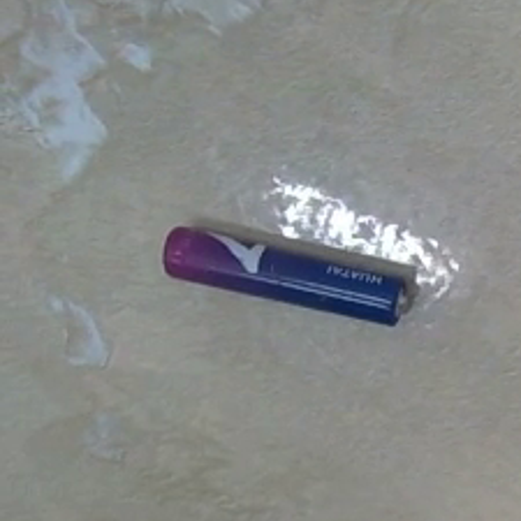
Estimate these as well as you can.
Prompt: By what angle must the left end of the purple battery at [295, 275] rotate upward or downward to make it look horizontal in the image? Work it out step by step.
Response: Ends: left [163, 251]; right [412, 296]
Result: Turn it downward by 10 degrees.

